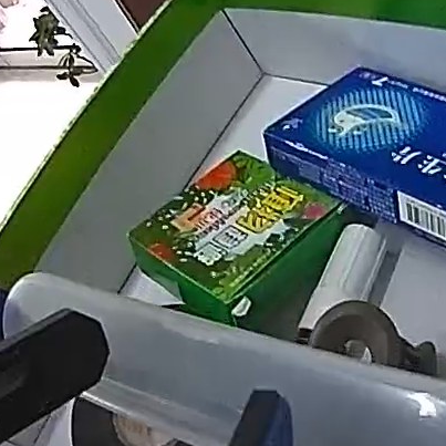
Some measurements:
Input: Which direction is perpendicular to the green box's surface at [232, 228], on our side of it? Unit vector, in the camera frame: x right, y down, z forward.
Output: (-0.26, -0.73, -0.63)
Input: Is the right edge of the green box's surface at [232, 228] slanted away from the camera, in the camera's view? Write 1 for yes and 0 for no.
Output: 0
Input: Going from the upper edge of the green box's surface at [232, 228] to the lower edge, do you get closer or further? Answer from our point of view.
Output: Closer
